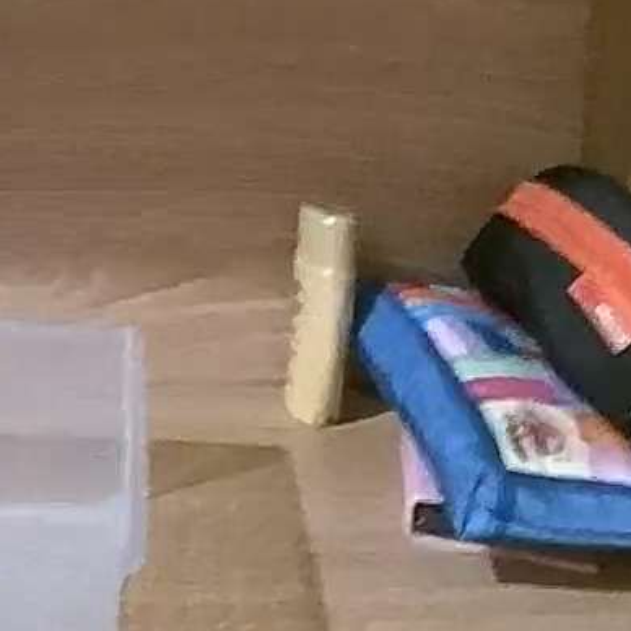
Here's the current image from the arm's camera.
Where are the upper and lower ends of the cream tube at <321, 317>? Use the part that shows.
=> <330, 207> and <309, 427>
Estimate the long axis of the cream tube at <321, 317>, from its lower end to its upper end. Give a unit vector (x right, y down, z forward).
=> x=0.11, y=-0.94, z=-0.32
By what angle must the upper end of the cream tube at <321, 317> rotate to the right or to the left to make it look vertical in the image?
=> Turn it to the left by 5 degrees
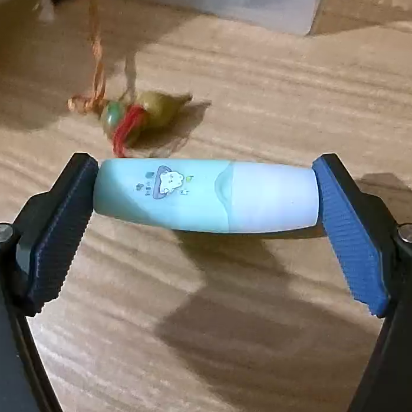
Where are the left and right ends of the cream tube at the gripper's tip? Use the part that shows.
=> <95, 184> and <319, 202>
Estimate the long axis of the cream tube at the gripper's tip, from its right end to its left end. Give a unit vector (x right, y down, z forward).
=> x=-0.99, y=-0.09, z=0.08
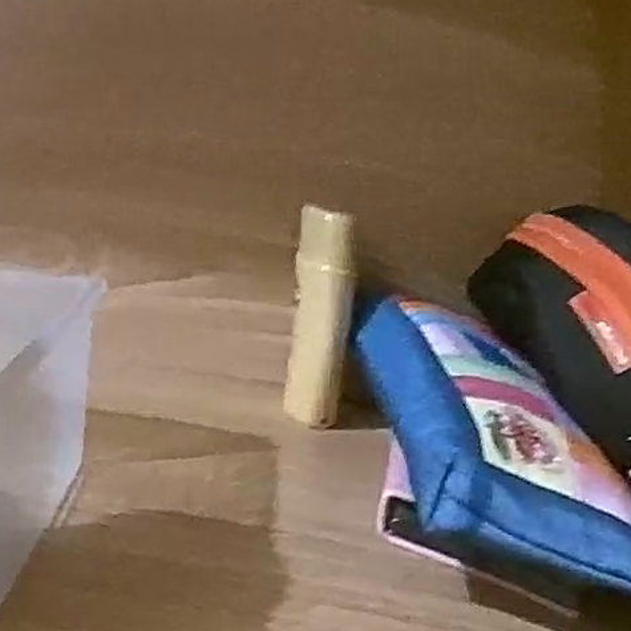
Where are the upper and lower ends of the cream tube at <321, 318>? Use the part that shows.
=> <328, 207> and <308, 429>
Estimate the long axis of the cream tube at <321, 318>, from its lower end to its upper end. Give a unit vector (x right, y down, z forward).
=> x=0.14, y=-0.96, z=-0.25
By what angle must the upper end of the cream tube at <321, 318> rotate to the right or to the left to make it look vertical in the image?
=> Turn it to the left by 5 degrees
